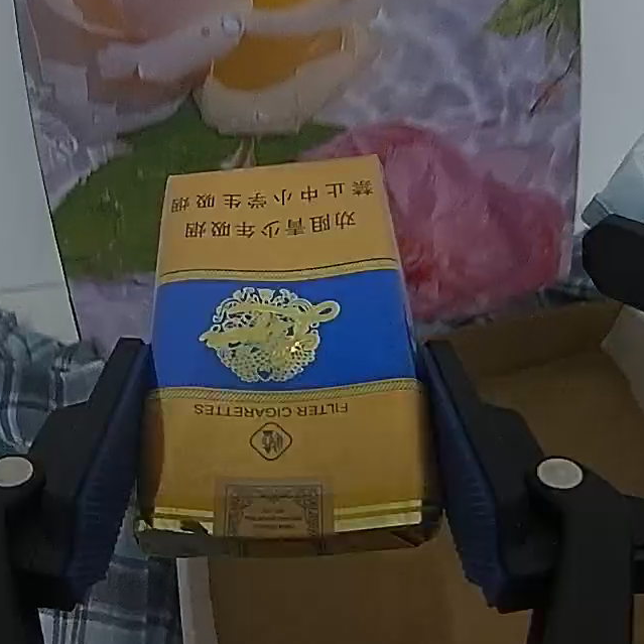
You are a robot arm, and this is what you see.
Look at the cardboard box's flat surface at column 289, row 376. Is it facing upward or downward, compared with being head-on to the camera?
upward
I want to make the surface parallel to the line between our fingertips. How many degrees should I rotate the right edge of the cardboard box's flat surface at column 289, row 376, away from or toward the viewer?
turn it 5° away from the viewer
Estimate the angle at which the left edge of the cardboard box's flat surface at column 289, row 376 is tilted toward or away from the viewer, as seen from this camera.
4° away from the viewer
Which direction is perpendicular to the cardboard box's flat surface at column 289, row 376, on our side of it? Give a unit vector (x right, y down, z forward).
[-0.02, -0.50, -0.86]
